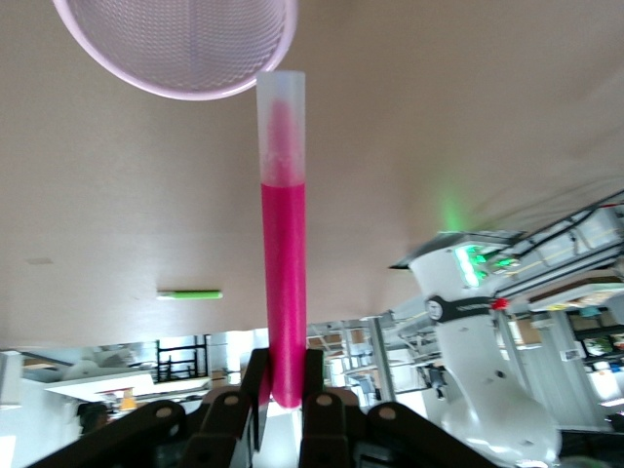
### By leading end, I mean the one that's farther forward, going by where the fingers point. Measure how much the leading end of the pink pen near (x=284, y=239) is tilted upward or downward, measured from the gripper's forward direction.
down by 74 degrees

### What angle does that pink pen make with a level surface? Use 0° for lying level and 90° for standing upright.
43 degrees

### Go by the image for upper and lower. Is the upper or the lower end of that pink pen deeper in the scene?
lower

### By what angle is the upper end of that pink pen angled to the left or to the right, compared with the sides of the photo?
left by 2 degrees

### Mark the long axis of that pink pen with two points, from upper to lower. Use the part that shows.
(x=279, y=71) and (x=289, y=408)

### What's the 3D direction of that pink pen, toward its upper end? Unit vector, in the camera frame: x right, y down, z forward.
[0.00, -0.92, -0.38]

